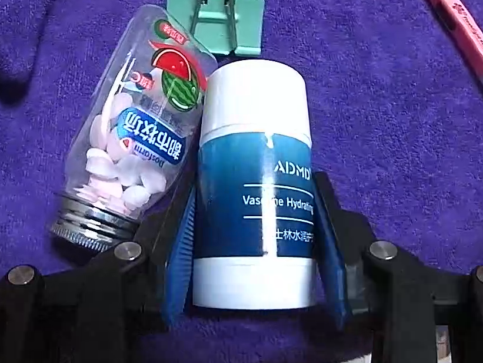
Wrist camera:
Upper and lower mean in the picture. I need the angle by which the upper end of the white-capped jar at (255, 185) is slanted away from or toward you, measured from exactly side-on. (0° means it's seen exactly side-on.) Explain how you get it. Ends: upper (260, 59); lower (248, 309)
Axis, lower to upper (right, down, forward): (0.06, -0.97, 0.23)
Result: Away by 14 deg.
